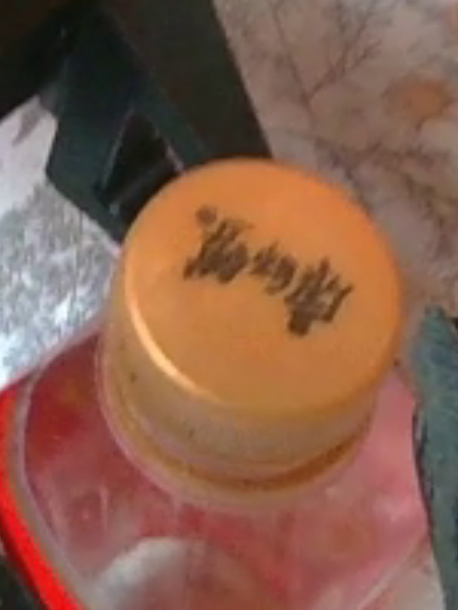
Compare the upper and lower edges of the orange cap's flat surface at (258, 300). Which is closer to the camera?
lower

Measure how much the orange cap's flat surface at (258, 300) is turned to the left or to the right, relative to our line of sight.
5 deg right

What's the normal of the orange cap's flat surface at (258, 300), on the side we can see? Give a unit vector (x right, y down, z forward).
x=0.07, y=-0.34, z=-0.94

